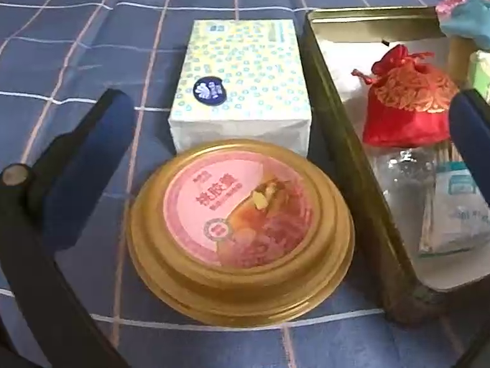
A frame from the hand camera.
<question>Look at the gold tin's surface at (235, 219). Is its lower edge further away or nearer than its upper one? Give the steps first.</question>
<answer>Normal (right, down, forward): [-0.02, -0.59, -0.81]
Result: nearer</answer>
